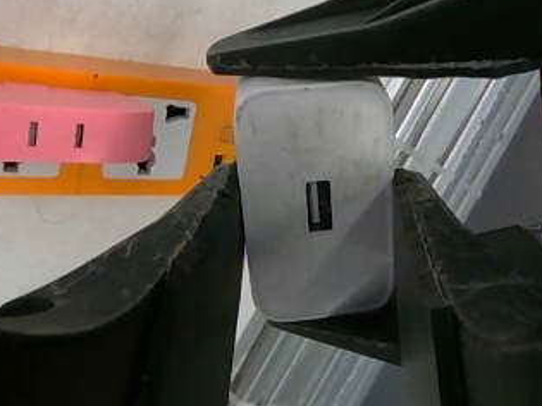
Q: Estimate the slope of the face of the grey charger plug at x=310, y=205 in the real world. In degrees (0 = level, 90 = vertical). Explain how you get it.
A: Normal (right, down, forward): [-0.01, 0.42, -0.91]
Up: [0.47, 0.40, -0.79]
Result: 29 degrees.
